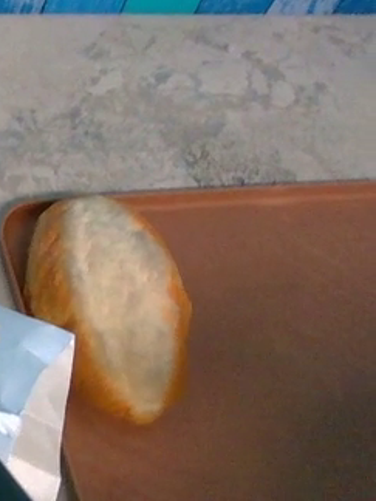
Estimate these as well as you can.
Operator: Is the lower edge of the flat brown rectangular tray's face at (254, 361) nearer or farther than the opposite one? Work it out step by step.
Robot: Normal (right, down, forward): x=0.44, y=-0.54, z=-0.72
Result: Nearer
